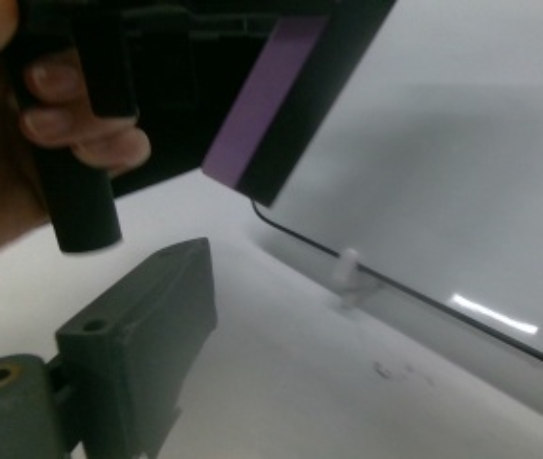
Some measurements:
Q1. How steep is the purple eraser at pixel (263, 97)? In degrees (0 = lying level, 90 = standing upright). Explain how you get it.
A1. Ends: upper (313, 8); lower (216, 180)
Axis, lower to upper (right, down, forward): x=0.49, y=-0.79, z=-0.38
Up: x=-0.24, y=-0.85, z=-0.47
Result: 47 degrees

